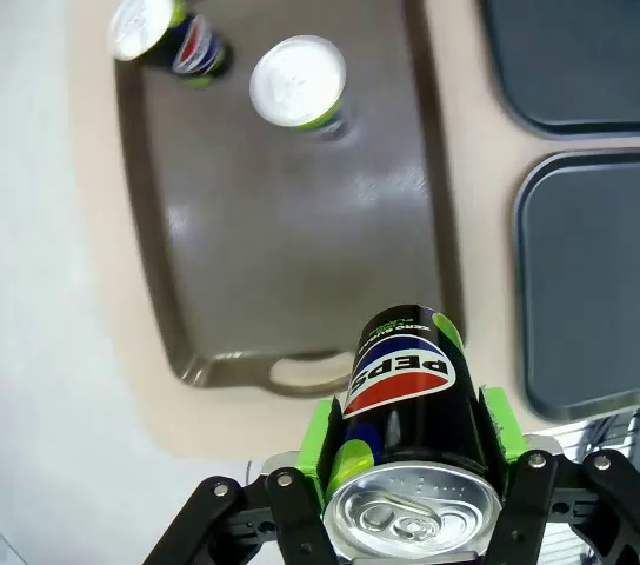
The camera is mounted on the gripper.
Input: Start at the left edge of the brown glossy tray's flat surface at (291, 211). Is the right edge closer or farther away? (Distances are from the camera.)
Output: closer
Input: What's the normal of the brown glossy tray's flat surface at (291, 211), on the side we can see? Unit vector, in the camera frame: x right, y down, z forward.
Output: [-0.17, 0.26, -0.95]
